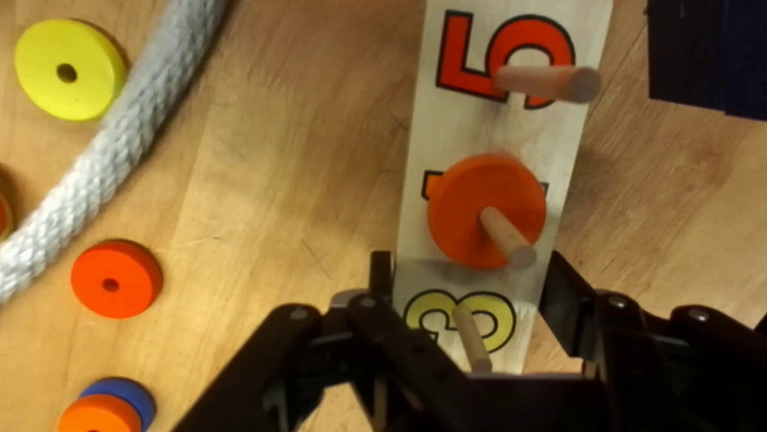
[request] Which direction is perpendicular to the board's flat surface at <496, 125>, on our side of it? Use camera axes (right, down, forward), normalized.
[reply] x=0.00, y=0.33, z=-0.94
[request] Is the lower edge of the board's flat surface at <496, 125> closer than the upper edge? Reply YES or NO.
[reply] NO
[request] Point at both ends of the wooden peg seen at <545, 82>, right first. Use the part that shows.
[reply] <600, 89> and <494, 76>
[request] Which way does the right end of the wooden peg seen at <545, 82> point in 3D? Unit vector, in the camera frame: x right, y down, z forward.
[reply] x=0.06, y=0.33, z=-0.94
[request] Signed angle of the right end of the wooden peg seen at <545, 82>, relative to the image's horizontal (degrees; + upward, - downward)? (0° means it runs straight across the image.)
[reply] -7
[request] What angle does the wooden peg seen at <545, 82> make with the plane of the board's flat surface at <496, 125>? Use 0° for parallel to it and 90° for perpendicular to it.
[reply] 87°
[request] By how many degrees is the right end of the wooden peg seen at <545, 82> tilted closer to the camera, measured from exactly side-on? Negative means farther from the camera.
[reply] 68
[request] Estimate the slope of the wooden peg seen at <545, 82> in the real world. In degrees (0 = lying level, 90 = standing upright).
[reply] 88°
